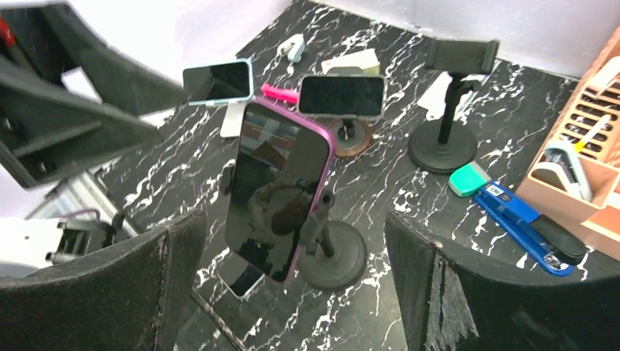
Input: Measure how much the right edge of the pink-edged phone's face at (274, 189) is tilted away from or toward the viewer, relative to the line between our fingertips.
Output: Toward by 30°.
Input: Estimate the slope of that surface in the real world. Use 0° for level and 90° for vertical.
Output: 52°.
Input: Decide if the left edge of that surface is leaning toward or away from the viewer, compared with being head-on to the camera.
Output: Away.
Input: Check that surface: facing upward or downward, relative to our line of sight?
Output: Down.
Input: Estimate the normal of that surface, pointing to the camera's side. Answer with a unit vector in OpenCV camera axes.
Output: x=-0.49, y=0.34, z=-0.80
